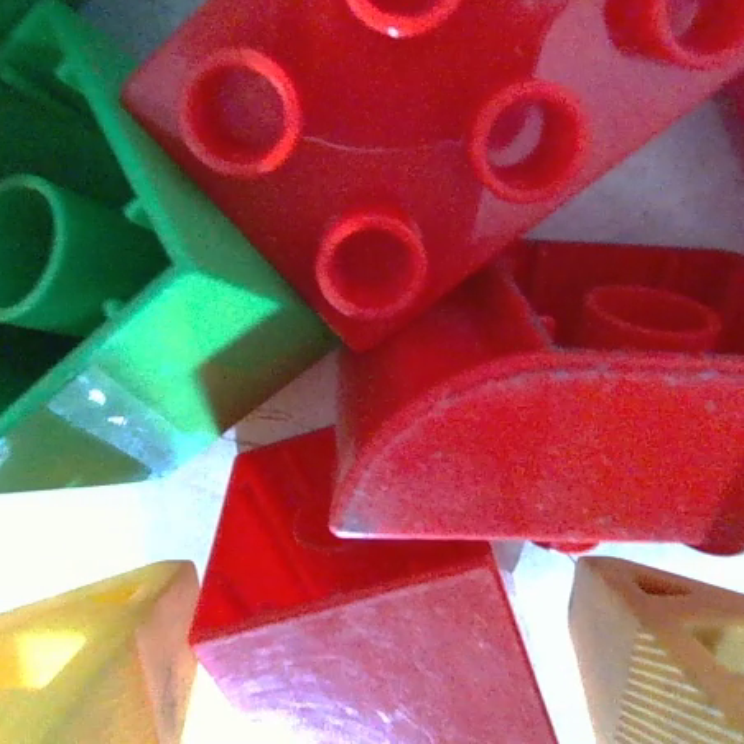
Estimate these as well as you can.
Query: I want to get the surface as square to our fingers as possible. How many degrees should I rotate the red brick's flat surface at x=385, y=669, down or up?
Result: turn it up by 4°
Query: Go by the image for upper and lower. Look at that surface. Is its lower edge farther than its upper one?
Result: yep
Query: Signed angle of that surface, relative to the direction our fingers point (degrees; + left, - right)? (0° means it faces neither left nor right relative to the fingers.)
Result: -2
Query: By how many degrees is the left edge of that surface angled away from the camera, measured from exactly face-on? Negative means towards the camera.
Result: -4
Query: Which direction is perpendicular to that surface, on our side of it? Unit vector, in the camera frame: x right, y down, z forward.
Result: (0.02, 0.52, -0.85)
